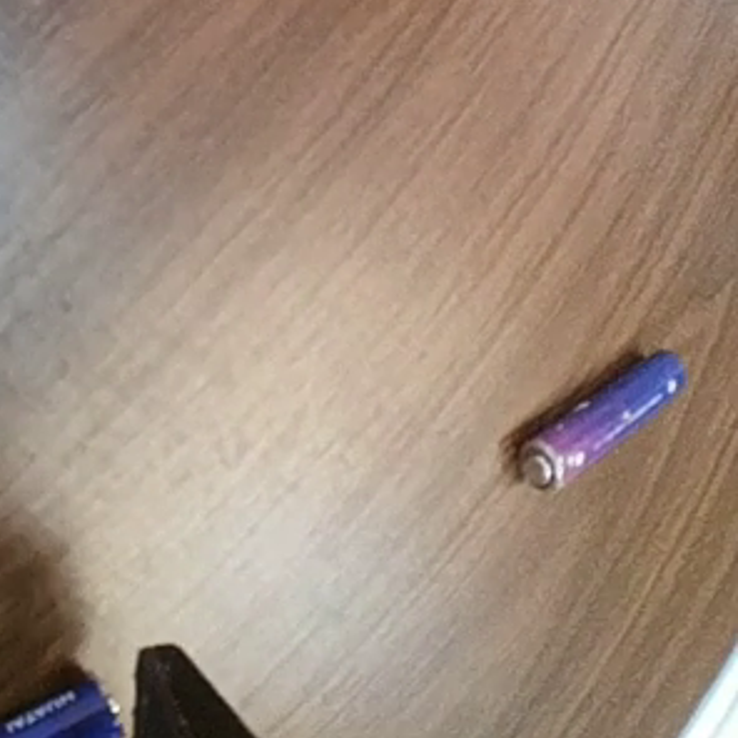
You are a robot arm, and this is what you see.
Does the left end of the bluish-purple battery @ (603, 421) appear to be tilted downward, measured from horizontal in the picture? yes
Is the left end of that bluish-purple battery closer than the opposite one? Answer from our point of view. yes
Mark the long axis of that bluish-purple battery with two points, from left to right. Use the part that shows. (523, 477) and (681, 362)
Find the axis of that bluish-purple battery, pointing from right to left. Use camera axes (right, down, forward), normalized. x=-0.78, y=0.36, z=-0.51
